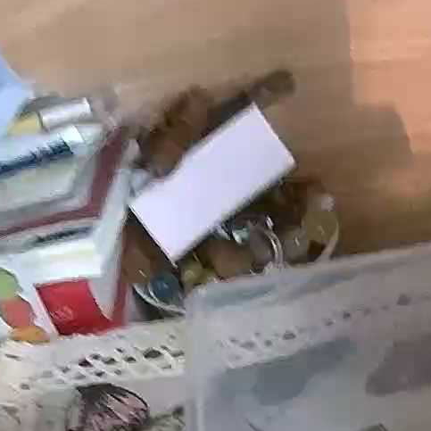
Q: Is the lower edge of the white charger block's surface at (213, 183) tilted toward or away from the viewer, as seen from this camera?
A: Away from the viewer.
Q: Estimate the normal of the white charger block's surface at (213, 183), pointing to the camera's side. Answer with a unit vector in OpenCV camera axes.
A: (0.02, 0.24, -0.97)
